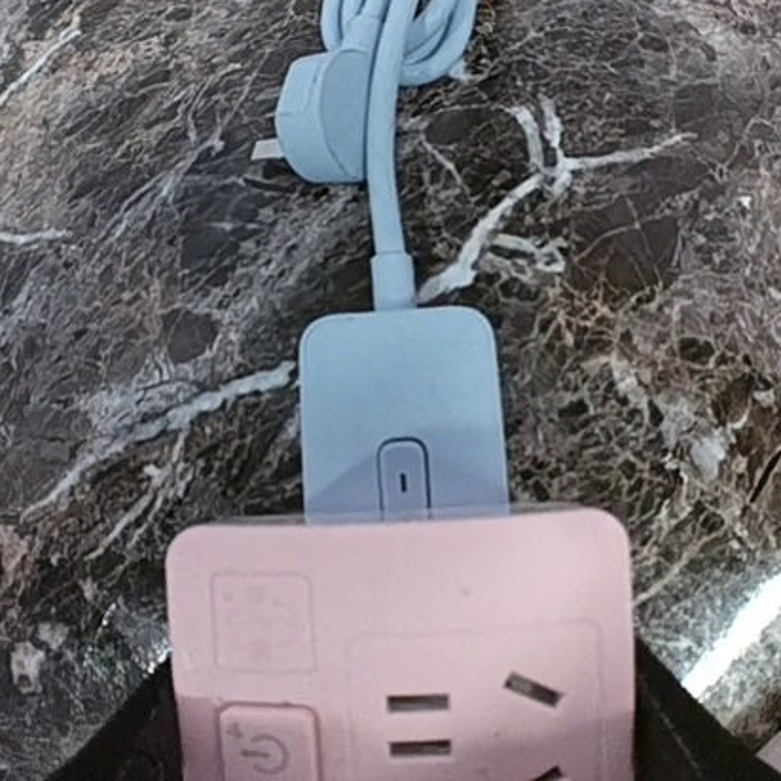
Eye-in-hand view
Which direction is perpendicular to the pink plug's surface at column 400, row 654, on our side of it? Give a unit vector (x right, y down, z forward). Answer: x=-0.02, y=-0.13, z=-0.99
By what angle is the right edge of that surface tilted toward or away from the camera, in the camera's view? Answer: Toward the camera by 1 deg.
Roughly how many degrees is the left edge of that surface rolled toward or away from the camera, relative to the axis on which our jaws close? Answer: Toward the camera by 1 deg.
